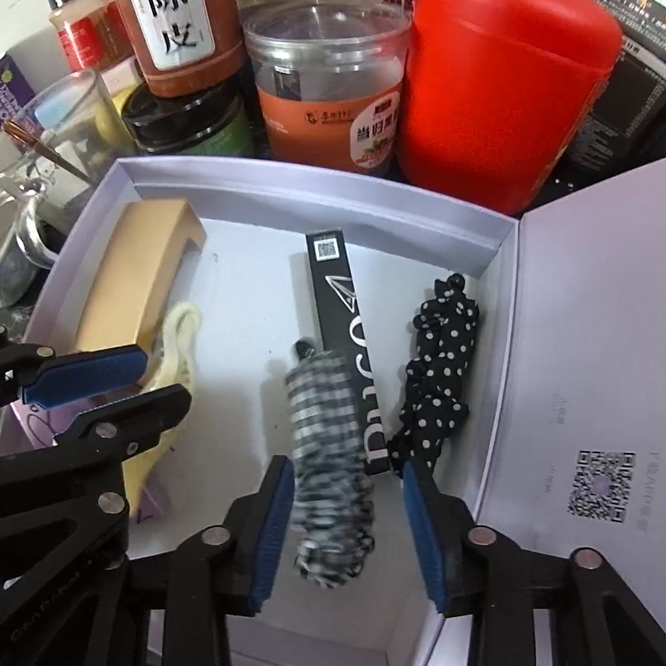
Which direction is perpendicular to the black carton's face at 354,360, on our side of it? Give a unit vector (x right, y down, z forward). x=-0.10, y=-0.32, z=-0.94
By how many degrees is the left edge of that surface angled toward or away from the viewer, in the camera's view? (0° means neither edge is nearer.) 3° away.
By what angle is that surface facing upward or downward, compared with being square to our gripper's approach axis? 28° up.
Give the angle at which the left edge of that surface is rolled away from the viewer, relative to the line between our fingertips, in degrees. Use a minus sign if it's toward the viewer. 4
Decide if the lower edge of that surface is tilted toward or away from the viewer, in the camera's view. Toward.
